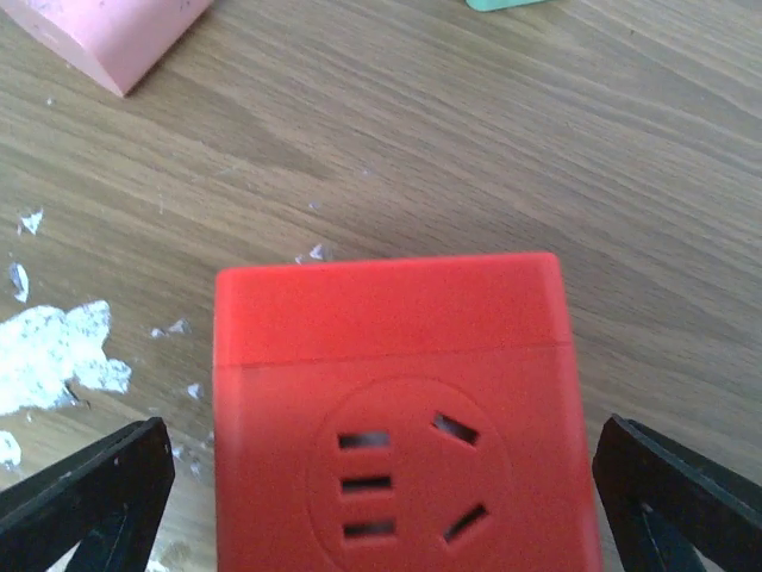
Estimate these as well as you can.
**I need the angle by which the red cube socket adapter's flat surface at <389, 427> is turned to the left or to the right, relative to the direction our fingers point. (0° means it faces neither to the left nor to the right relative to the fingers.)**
right by 1°

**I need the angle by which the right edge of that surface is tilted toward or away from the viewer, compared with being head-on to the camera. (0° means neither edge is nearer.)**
away by 2°

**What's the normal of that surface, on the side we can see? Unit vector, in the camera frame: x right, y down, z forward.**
(0.01, -0.15, -0.99)

